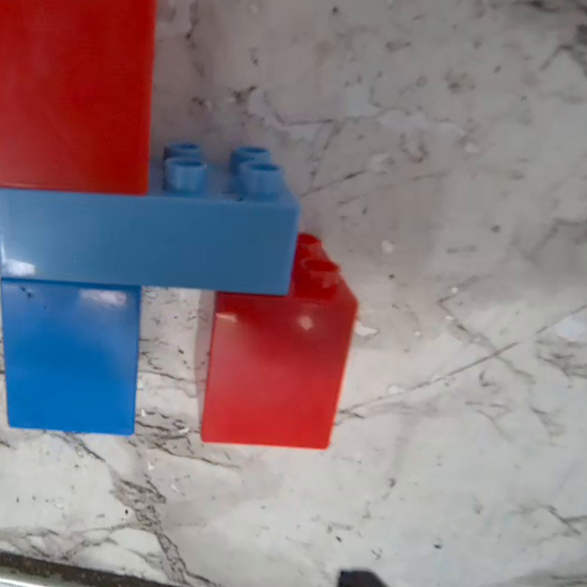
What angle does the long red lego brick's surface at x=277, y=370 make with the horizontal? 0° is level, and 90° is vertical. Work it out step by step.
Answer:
Normal (right, down, forward): [0.20, 0.44, -0.87]
Up: [0.20, 0.42, -0.88]
Result: 1°
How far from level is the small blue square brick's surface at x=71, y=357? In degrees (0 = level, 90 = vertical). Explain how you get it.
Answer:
Normal (right, down, forward): [0.23, 0.47, -0.85]
Up: [0.20, 0.42, -0.88]
Result: 4°
